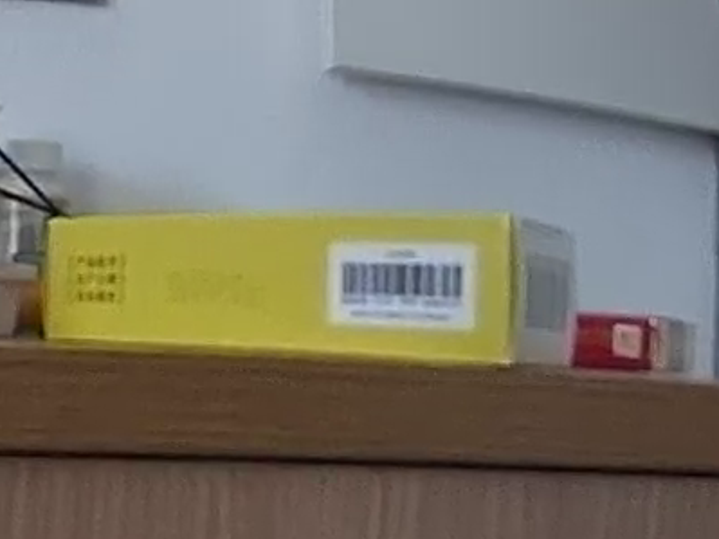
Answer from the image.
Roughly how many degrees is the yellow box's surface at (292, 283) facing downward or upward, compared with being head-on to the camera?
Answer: Upward by 7°.
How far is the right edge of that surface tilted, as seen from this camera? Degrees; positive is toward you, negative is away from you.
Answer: 30
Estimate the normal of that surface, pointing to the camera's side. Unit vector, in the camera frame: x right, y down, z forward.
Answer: [-0.46, -0.12, -0.88]
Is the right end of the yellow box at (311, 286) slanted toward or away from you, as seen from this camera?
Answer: Toward me.
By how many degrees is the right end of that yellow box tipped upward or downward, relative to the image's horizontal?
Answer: Downward by 2°.
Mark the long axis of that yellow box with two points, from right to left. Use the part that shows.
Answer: (573, 296) and (46, 282)
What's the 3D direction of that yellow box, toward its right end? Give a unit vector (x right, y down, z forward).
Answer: [0.89, 0.01, -0.46]
